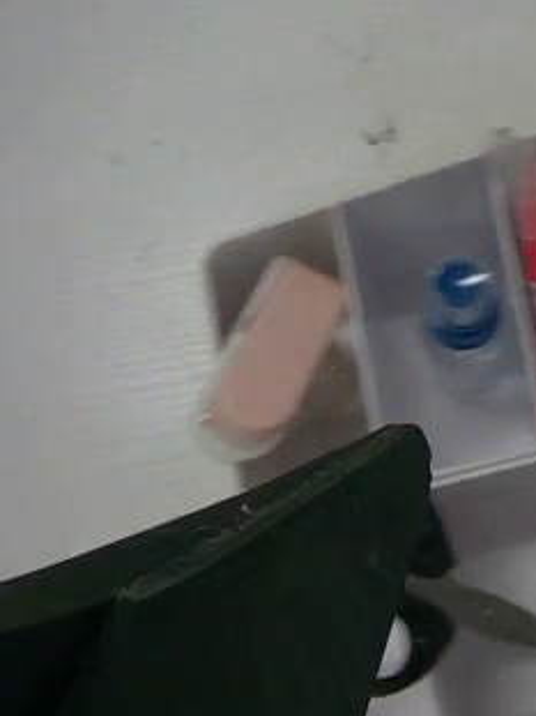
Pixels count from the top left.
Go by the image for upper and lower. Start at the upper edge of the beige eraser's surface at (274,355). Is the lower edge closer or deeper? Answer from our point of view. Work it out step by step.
Normal (right, down, forward): [0.08, -0.47, -0.88]
Result: Closer.
